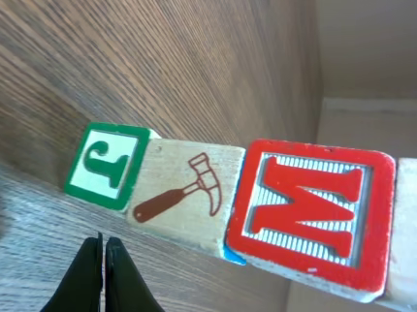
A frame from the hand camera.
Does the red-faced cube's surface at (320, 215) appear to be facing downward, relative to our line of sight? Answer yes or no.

No.

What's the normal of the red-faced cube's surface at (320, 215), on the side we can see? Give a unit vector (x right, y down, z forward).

x=-0.27, y=-0.41, z=-0.87

